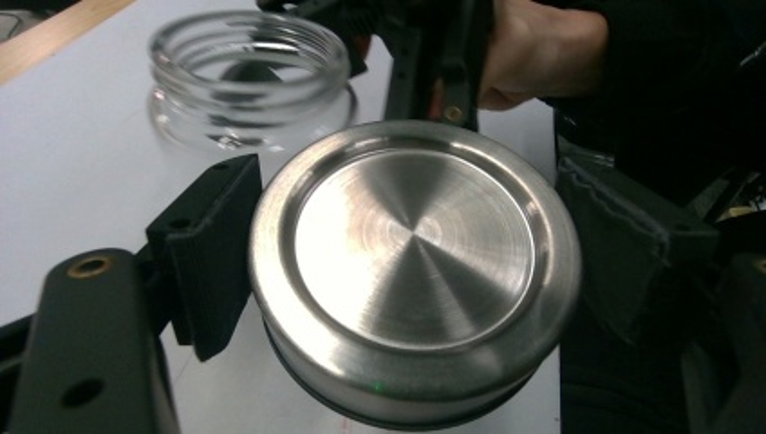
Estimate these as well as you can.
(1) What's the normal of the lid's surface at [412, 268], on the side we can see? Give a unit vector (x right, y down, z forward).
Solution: (0.03, -0.53, -0.85)
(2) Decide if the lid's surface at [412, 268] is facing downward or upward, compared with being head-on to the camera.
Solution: Up
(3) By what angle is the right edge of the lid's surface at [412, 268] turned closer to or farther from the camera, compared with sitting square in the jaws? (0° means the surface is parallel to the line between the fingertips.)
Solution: 2 deg farther
